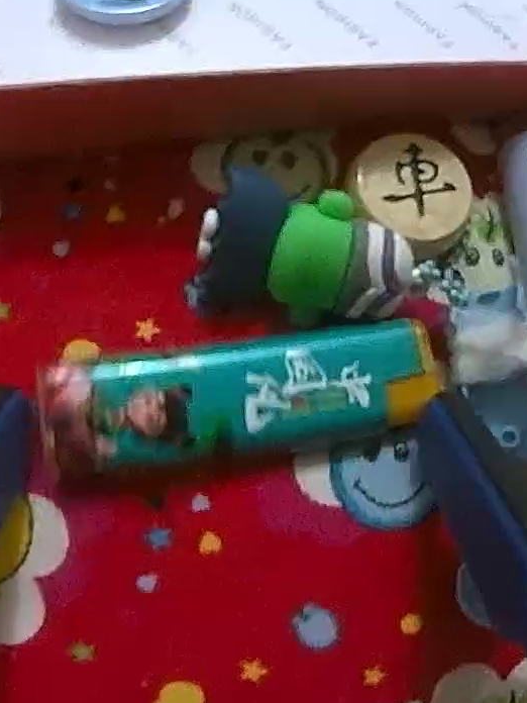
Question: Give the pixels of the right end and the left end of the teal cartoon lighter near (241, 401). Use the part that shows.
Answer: (438, 361) and (42, 430)

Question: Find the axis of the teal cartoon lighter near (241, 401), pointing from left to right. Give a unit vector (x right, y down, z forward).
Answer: x=0.96, y=-0.16, z=0.22

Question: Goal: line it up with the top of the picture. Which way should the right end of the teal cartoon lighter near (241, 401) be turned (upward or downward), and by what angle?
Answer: turn it down by 10°

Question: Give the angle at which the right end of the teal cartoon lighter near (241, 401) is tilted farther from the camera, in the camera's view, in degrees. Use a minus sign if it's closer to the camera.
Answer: 11

